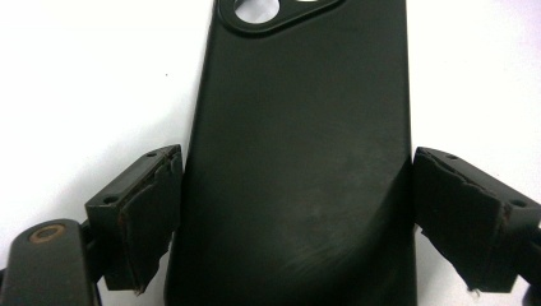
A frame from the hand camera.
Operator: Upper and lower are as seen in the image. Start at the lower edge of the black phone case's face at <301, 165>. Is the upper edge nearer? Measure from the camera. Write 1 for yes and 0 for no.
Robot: 0
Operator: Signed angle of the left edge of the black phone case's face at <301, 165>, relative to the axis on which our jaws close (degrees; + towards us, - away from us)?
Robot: 0
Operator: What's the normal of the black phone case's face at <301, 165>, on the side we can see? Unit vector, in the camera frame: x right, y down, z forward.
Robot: [0.00, -0.23, -0.97]
